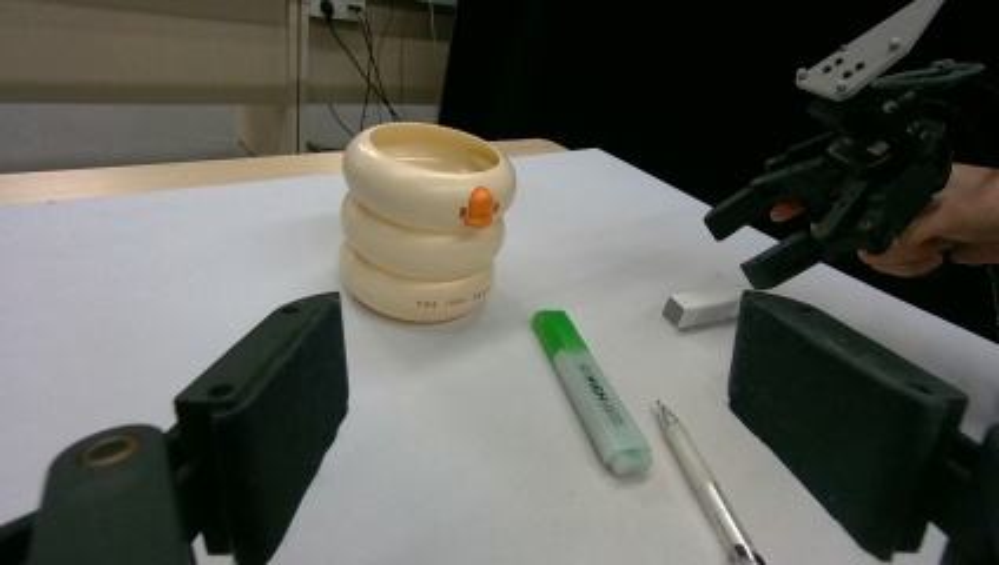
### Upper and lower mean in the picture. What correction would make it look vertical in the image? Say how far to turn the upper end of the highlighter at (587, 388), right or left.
Turn it 30 degrees right.

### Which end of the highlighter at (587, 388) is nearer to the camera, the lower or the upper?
Lower.

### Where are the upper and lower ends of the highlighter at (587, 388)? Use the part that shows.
(541, 310) and (637, 473)

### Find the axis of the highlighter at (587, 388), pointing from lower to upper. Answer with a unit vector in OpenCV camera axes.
(-0.29, -0.56, 0.78)

